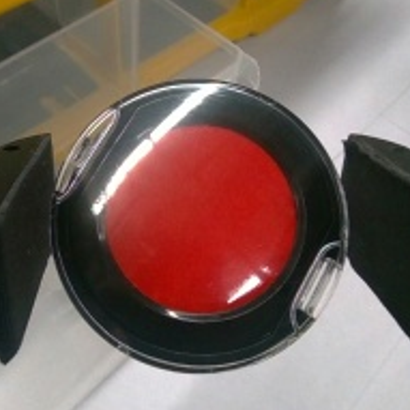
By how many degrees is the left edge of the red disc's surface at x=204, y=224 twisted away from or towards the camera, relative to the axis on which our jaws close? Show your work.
Normal (right, down, forward): x=0.09, y=-0.18, z=-0.98
Line between the fingertips: x=1.00, y=0.00, z=0.08
Result: towards the camera by 1 degree
